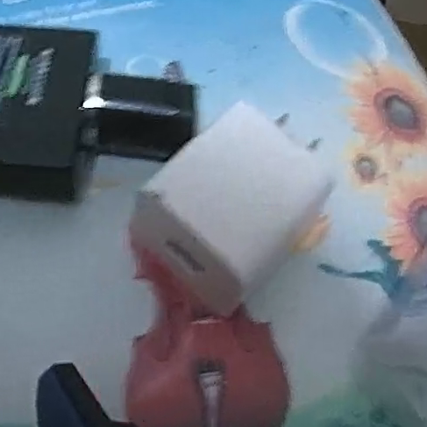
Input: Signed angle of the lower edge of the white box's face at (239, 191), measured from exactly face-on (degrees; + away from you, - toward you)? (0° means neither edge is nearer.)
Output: -34
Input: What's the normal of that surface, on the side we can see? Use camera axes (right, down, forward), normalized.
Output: (0.19, -0.51, -0.84)
